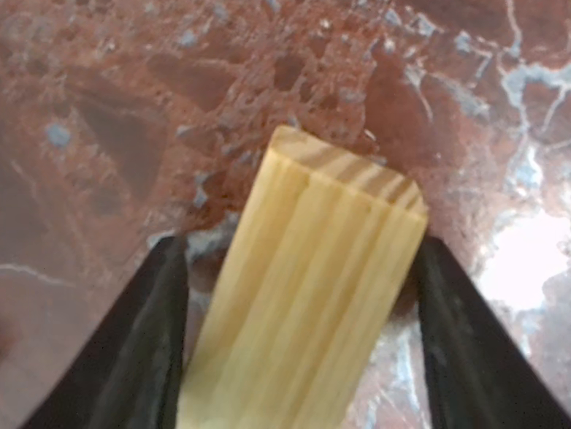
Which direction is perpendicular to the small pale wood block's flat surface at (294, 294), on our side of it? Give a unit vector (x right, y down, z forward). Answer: [-0.01, 0.46, -0.89]
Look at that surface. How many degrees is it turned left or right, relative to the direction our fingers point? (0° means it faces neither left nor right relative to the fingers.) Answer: 1 degree right
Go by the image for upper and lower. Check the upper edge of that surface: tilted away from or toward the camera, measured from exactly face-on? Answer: Toward
